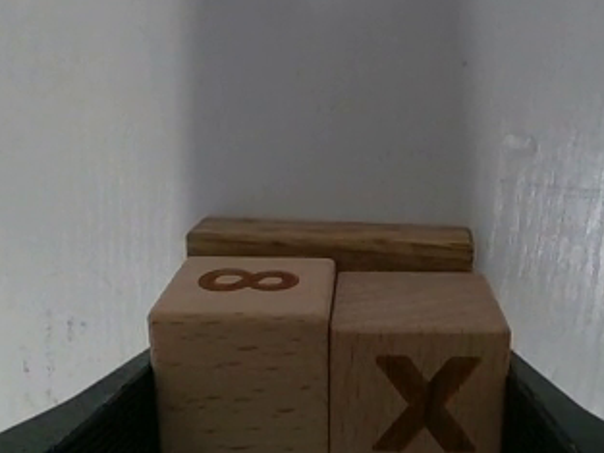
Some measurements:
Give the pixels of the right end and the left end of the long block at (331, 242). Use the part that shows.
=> (474, 252) and (186, 233)
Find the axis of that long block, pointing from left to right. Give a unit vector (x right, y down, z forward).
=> [0.98, 0.06, -0.16]
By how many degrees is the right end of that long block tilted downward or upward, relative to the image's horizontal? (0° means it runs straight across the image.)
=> Down by 4°.
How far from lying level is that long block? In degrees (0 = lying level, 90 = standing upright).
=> 0°.
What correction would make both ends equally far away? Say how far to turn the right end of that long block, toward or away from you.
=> Turn it away from me by 7°.
